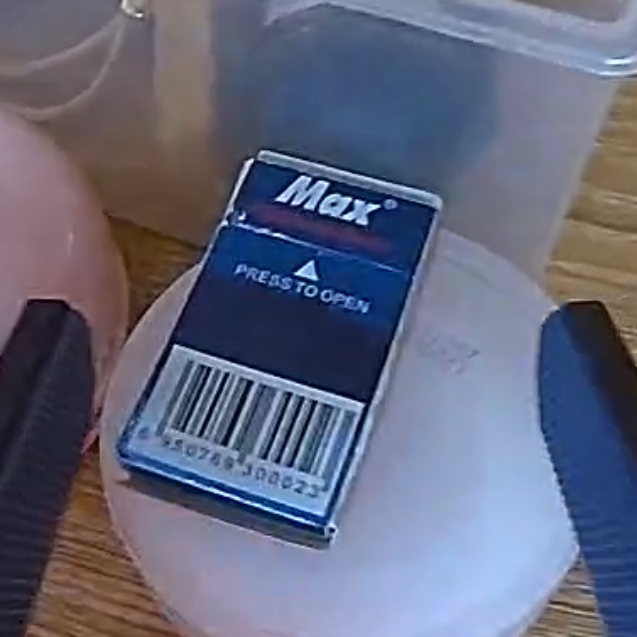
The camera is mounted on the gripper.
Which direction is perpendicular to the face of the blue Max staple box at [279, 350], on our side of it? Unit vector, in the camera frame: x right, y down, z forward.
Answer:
x=0.00, y=-0.45, z=-0.89
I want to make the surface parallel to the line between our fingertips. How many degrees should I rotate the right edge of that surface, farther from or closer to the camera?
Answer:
Turn it 1° farther from the camera.
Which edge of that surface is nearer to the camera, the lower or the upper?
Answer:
The lower edge.
